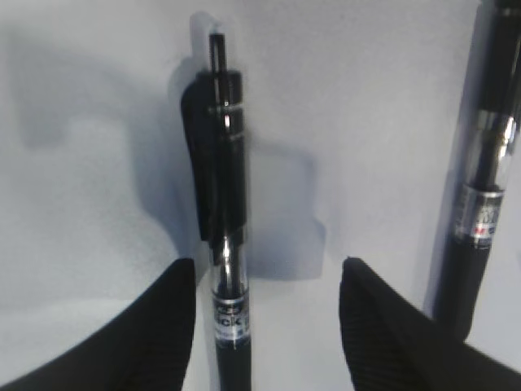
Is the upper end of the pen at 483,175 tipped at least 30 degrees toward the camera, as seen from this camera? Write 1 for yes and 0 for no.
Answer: 0
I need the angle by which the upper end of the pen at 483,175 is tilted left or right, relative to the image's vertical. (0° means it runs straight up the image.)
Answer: 11 degrees right
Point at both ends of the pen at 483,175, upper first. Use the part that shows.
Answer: 516,0 and 452,336
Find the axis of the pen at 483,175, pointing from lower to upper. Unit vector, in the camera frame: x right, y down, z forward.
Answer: [-0.02, -0.91, -0.40]
